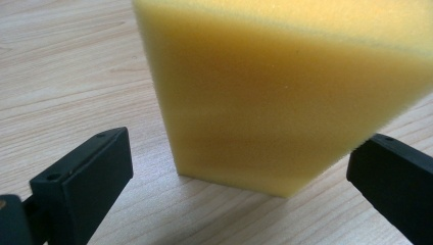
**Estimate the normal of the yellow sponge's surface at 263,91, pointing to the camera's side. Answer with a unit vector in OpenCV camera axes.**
(-0.19, 0.82, -0.54)

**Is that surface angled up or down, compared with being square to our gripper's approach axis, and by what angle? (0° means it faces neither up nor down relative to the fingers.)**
39 degrees down

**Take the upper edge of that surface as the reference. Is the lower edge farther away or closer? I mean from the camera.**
Farther away

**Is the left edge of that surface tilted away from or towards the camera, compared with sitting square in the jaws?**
Away

